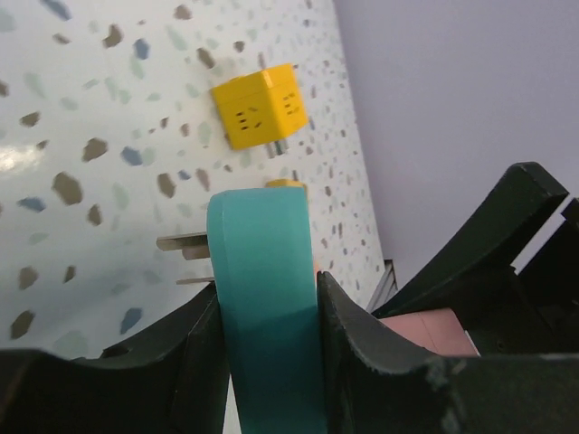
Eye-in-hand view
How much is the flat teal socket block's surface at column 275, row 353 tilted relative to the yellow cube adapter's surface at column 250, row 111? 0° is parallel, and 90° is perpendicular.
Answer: 32°
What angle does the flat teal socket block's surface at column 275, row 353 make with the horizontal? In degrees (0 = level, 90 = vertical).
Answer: 59°
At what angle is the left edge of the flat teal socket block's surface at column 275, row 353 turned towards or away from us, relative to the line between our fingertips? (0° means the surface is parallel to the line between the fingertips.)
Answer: 4° towards
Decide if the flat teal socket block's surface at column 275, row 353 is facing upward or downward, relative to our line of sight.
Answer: down
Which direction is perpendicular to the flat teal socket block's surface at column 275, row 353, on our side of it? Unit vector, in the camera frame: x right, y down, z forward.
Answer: x=0.07, y=0.23, z=-0.97
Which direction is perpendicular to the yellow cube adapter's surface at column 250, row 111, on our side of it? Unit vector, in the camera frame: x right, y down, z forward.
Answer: x=-0.40, y=0.46, z=-0.79
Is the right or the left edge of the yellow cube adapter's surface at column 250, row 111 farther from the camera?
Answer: left
